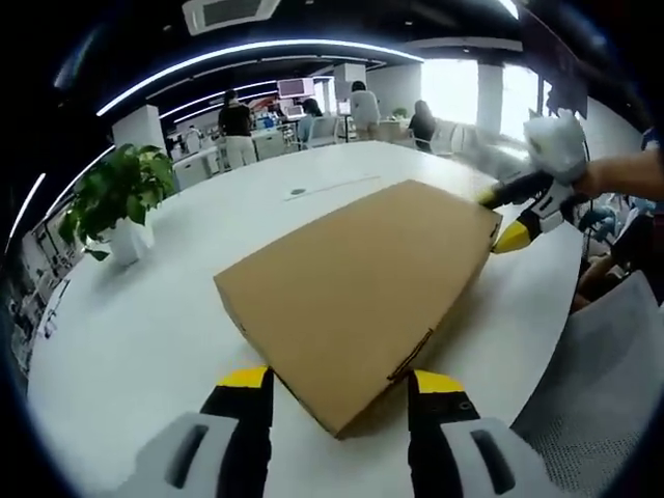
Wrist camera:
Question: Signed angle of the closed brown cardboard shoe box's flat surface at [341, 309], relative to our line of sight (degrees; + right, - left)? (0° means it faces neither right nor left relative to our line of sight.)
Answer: -3

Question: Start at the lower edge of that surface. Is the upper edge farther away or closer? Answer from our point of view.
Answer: farther away

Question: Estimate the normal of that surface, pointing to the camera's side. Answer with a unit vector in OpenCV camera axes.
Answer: x=-0.07, y=-0.77, z=-0.63

